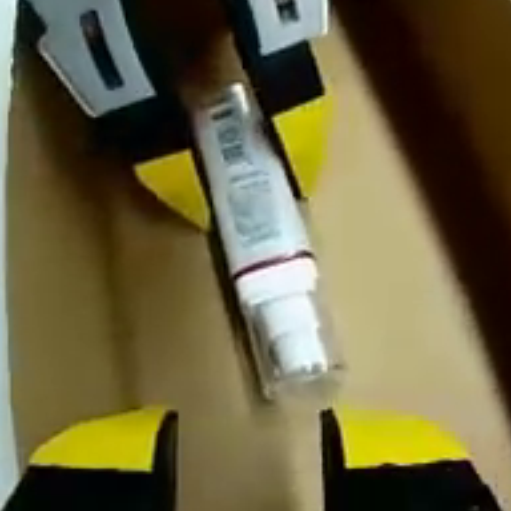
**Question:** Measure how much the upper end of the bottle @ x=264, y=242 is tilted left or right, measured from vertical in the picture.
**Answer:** 16° left

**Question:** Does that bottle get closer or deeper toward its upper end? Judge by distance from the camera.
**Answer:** Deeper

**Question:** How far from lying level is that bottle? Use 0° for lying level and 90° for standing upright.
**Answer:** 5°

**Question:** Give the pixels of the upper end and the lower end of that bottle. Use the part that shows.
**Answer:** x=219, y=89 and x=308, y=393

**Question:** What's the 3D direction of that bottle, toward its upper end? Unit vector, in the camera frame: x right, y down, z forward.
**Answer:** (-0.26, -0.91, 0.34)

